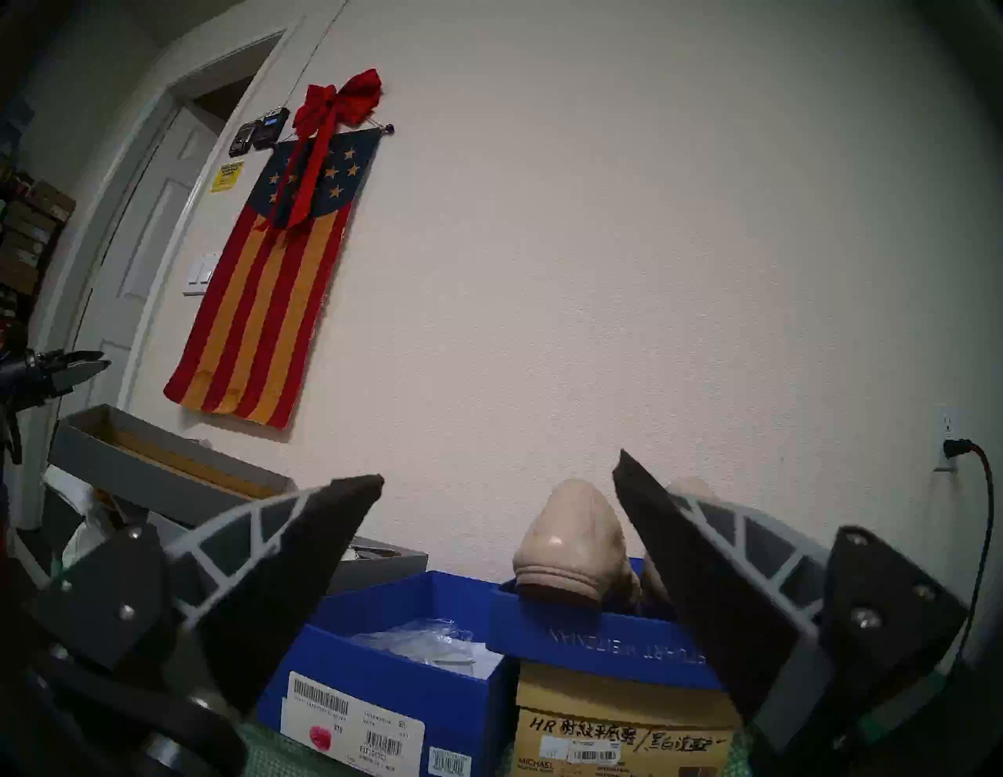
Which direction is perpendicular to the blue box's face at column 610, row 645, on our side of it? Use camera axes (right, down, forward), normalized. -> [-0.34, -0.18, -0.92]
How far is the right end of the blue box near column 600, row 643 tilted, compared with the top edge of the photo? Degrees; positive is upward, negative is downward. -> -12
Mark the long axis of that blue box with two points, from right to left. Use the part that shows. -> column 724, row 664 and column 485, row 614
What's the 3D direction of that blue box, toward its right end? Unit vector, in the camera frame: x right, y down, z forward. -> [0.93, 0.06, -0.35]
